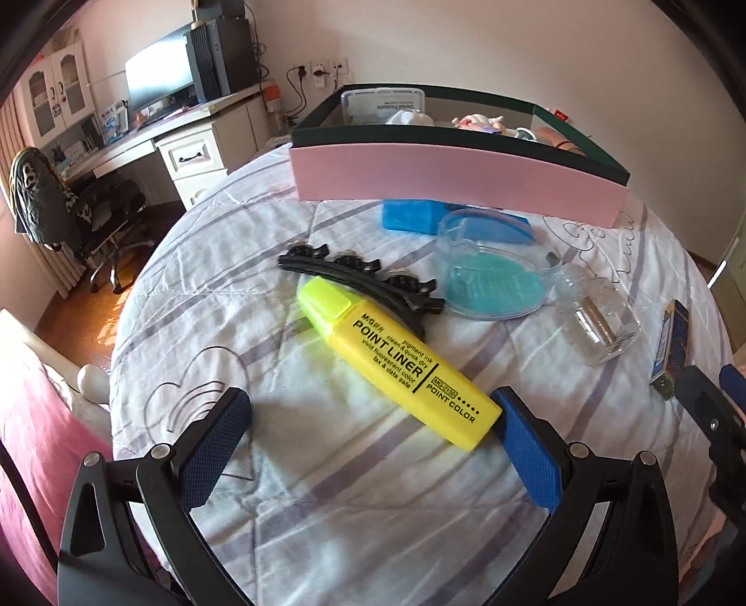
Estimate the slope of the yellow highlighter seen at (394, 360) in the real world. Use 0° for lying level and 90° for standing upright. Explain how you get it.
Ends: right (486, 434); left (304, 284)
Axis, left to right (right, down, forward): (0.72, 0.55, -0.41)
Up: (-0.02, -0.64, -0.77)
Result: 3 degrees

